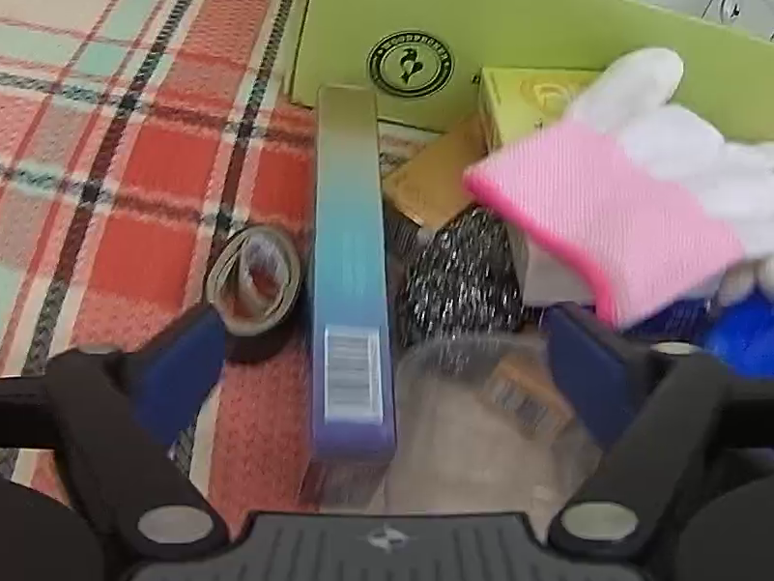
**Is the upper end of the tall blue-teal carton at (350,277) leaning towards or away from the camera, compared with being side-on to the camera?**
Away

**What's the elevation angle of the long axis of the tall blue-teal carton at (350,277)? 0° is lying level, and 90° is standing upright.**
1 degree

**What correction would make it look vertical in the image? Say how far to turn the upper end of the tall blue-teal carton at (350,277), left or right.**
Turn it right by 2 degrees

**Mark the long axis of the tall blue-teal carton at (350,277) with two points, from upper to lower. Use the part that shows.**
(344,86) and (358,466)

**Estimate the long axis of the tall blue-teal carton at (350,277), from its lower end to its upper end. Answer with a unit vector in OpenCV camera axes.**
[-0.06, -0.80, 0.60]

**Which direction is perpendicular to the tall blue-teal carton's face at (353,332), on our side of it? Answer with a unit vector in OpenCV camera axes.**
[0.20, -0.58, -0.79]

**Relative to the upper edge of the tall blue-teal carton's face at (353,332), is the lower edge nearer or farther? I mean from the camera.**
Nearer

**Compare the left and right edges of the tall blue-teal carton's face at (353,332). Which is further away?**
Right

